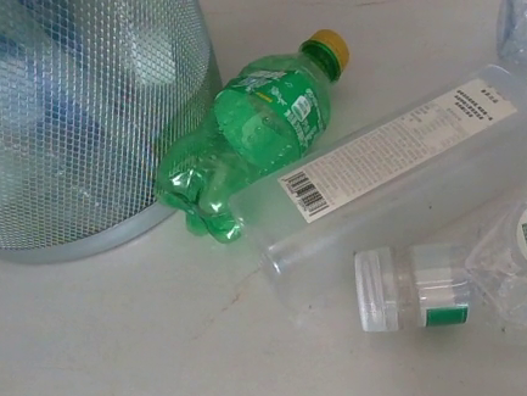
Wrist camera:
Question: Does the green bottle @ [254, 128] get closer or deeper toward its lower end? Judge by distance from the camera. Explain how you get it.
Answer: Ends: lower [170, 213]; upper [342, 38]
Axis, upper to lower (right, down, forward): [-0.61, 0.67, -0.41]
Result: Closer.

